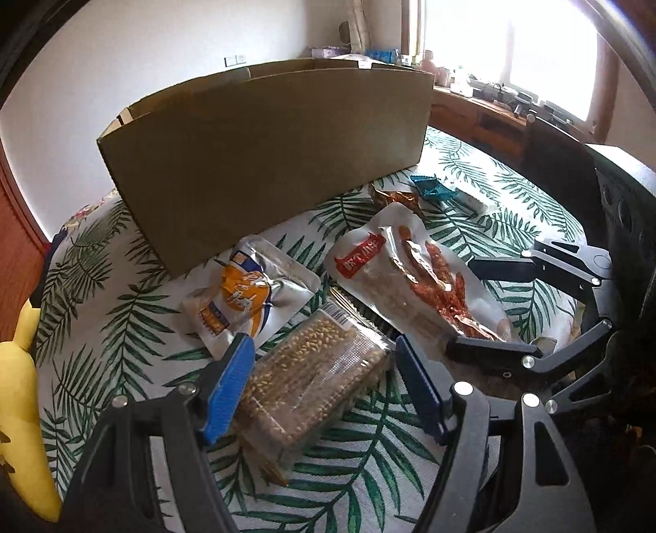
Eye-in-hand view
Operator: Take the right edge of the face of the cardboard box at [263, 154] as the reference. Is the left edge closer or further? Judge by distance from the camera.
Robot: closer
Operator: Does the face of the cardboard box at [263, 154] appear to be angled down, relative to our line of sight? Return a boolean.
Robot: true
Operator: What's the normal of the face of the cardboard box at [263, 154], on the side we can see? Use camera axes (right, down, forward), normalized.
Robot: x=0.62, y=0.63, z=-0.48
